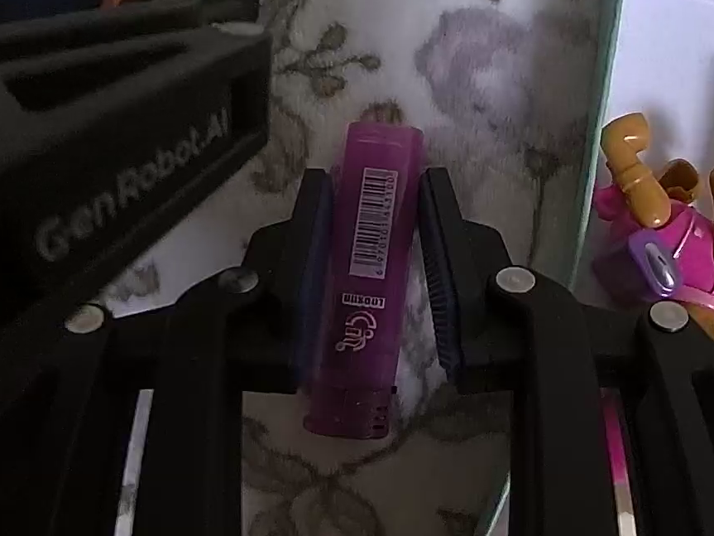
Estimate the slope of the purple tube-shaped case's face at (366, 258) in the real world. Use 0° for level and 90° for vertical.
4°

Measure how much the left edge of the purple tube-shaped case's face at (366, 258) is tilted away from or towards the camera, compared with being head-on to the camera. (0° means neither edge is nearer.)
away by 2°

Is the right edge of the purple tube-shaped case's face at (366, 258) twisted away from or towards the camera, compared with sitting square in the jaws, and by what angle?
towards by 2°

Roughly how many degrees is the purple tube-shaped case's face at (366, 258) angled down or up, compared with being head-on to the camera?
down by 1°

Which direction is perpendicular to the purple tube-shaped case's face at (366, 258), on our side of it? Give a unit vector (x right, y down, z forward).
x=-0.05, y=0.03, z=-1.00

